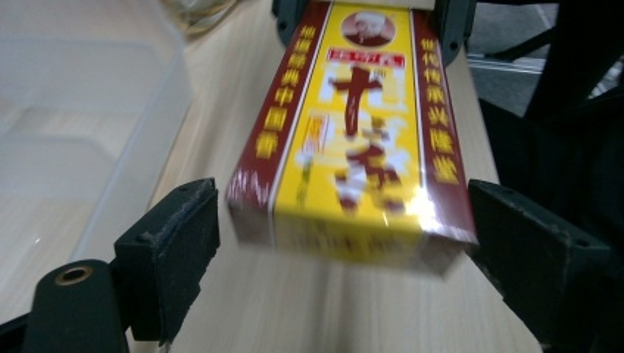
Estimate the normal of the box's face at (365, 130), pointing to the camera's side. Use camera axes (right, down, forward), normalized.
(0.01, -0.61, -0.79)
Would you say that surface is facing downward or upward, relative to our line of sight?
upward
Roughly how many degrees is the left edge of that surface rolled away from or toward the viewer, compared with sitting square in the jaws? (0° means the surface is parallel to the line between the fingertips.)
toward the viewer by 1°
